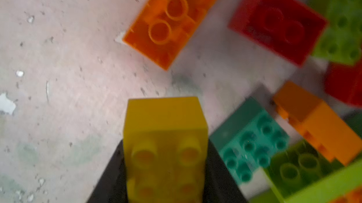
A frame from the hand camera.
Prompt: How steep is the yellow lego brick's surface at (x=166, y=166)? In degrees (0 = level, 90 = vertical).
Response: 2°

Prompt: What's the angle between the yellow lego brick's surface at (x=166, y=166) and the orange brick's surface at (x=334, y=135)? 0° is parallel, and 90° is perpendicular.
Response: 4°

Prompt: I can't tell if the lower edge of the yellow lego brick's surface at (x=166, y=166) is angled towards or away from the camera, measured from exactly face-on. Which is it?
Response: away from the camera

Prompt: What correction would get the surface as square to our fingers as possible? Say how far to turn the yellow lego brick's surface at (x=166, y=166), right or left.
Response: turn it 4° left

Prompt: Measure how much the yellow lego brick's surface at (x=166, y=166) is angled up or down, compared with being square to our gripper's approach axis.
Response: 15° up

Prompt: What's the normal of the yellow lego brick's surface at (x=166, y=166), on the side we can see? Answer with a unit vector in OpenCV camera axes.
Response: (0.16, 0.49, -0.86)

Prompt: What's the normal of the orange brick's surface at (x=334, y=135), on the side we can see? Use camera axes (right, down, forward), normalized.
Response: (0.17, 0.42, -0.89)

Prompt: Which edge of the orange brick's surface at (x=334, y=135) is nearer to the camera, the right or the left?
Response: the left edge

